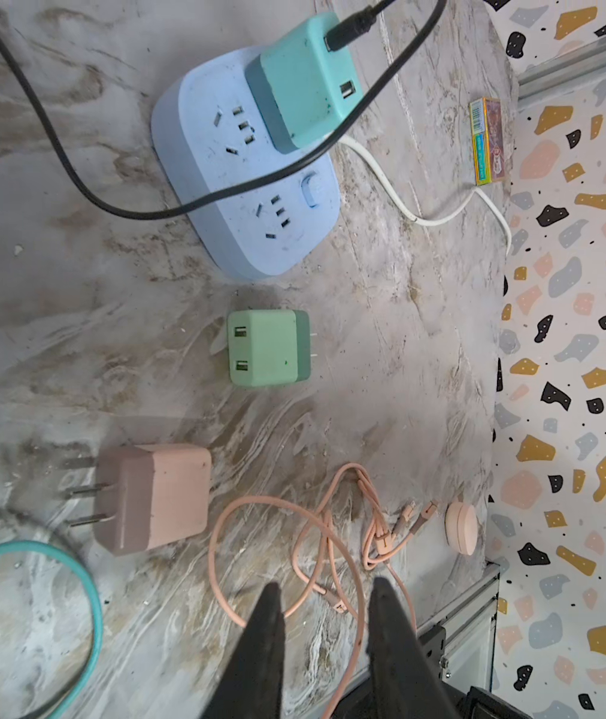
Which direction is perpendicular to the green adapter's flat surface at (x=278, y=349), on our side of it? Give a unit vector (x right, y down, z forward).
x=0.65, y=0.04, z=-0.76

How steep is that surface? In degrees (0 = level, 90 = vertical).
6 deg

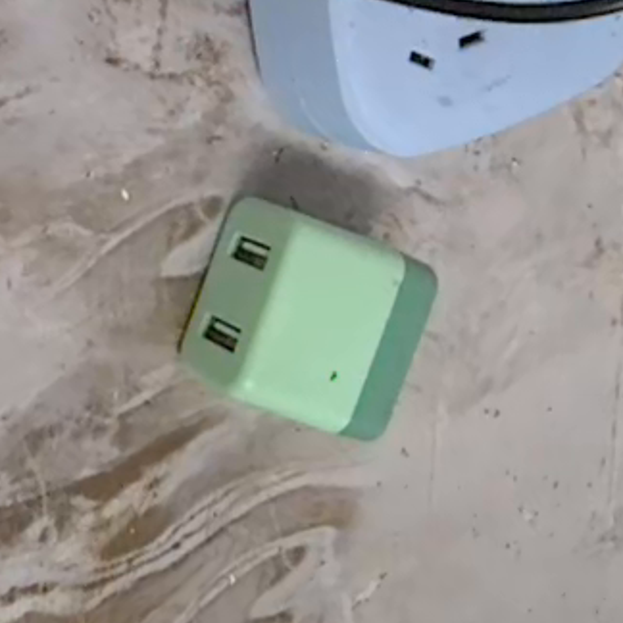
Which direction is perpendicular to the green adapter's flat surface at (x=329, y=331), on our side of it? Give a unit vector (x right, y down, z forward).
x=0.57, y=0.26, z=-0.78

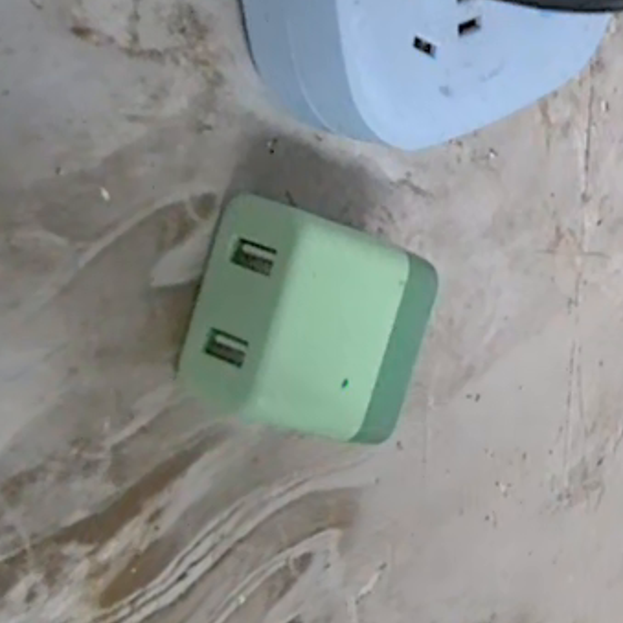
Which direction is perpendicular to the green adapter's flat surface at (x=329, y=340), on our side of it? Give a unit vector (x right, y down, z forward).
x=0.64, y=0.24, z=-0.74

